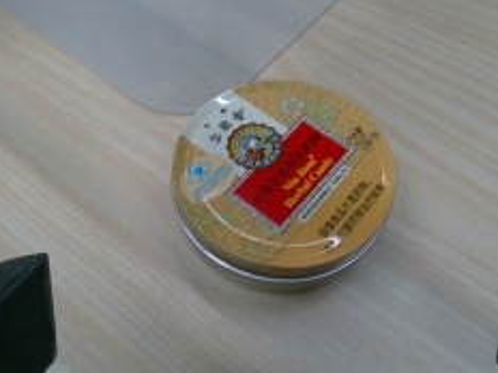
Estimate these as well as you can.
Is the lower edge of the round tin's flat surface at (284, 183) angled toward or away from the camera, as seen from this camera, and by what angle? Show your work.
Normal (right, down, forward): x=0.04, y=-0.52, z=-0.85
Result: 32° toward

